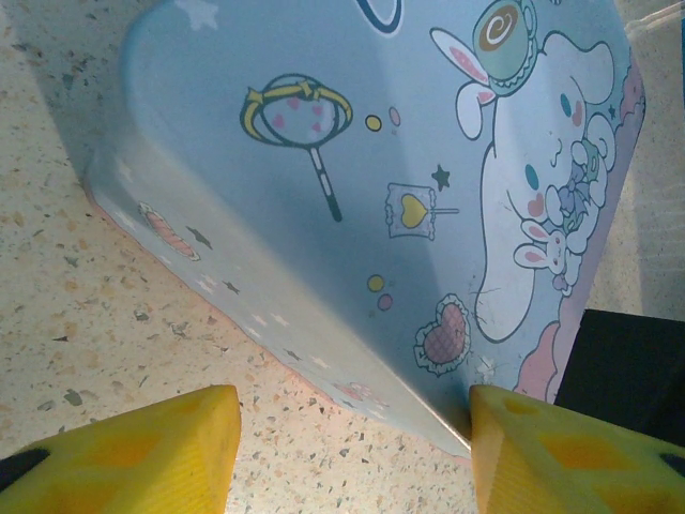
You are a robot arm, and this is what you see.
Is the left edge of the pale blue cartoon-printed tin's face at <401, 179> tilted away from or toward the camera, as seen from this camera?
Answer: toward
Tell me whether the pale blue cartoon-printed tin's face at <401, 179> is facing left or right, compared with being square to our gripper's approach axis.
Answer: right
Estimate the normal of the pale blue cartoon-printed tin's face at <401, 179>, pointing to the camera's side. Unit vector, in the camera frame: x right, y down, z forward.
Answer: x=0.56, y=-0.05, z=-0.83
